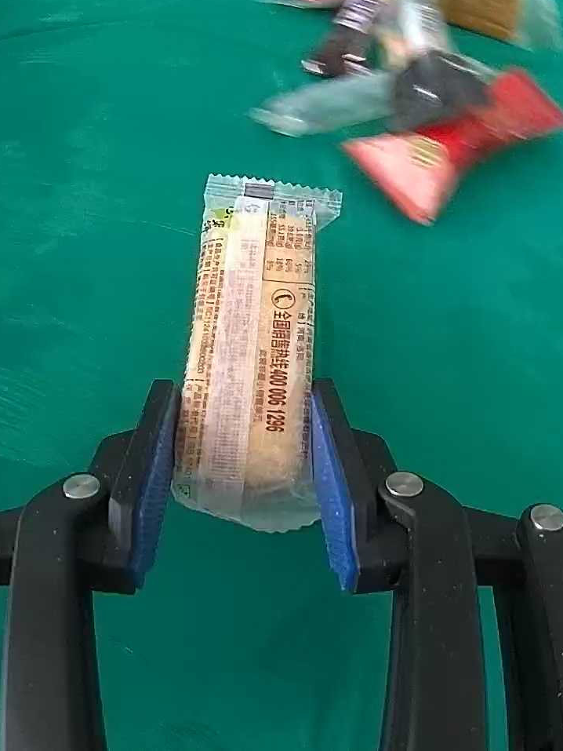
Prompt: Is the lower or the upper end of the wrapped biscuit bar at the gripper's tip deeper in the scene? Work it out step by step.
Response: Ends: lower 244,531; upper 263,177
Axis, upper to lower (right, down, forward): (-0.03, 0.95, -0.30)
Result: Upper.

